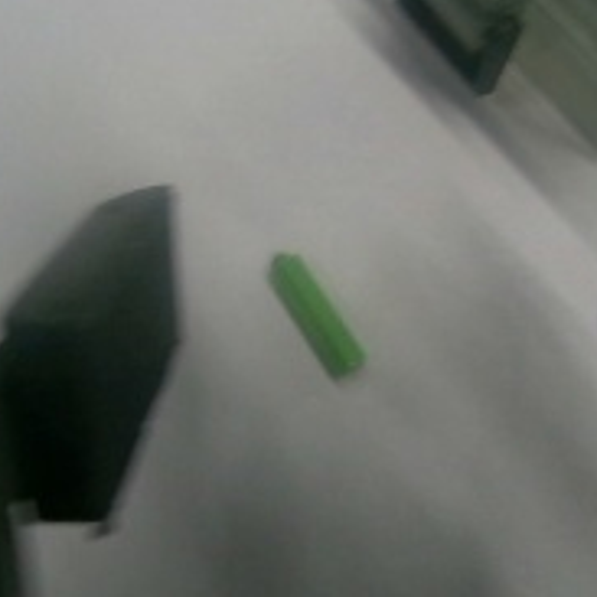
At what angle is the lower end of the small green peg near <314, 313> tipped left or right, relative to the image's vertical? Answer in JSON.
{"direction": "right", "degrees": 33}
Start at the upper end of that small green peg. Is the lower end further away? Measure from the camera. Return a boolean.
False
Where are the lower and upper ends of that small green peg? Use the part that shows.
<353, 373> and <277, 255>
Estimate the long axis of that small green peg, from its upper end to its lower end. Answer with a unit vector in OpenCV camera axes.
x=0.52, y=0.81, z=-0.27
